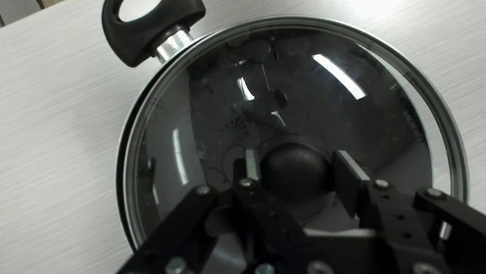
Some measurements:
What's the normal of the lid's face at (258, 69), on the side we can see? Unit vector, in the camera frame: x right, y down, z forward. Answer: x=-0.03, y=-0.04, z=-1.00
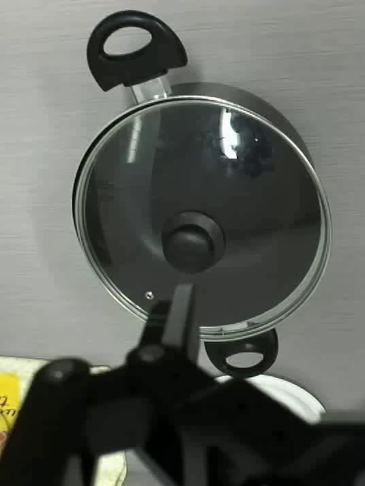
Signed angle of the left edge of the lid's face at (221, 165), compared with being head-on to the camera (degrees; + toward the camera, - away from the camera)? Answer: -10
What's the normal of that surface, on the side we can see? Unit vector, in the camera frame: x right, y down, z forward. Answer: x=-0.23, y=0.49, z=-0.84
